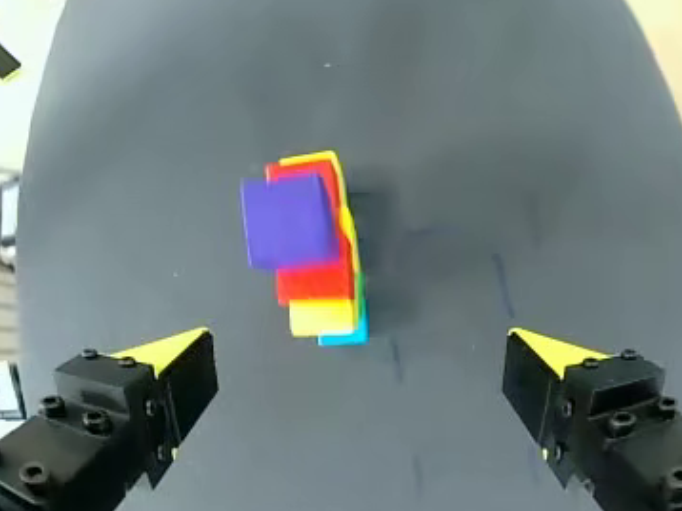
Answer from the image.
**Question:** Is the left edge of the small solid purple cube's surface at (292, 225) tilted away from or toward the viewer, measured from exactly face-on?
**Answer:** away

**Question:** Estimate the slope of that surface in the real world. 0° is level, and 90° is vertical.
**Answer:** 7°

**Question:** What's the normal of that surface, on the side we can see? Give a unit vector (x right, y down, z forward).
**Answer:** [-0.18, -0.01, -0.98]

